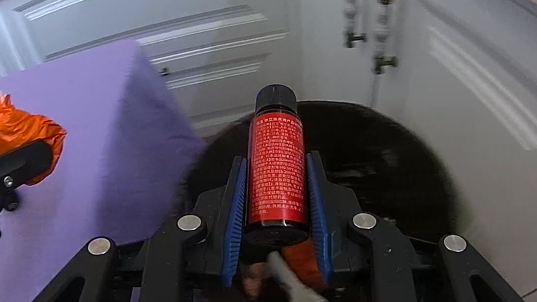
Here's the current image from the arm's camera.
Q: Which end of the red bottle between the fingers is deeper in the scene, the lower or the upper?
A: upper
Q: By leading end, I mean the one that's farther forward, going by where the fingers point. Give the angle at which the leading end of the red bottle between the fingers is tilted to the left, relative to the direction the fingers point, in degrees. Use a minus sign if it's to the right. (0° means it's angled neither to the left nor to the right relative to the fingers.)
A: 1
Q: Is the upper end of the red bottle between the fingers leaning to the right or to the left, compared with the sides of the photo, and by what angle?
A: left by 1 deg
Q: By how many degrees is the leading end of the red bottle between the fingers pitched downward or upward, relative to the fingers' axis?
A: up by 29 deg
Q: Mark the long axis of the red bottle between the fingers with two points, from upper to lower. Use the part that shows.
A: (x=275, y=84) and (x=278, y=248)
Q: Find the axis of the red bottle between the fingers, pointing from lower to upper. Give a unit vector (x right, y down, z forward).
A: (0.00, -0.82, 0.57)
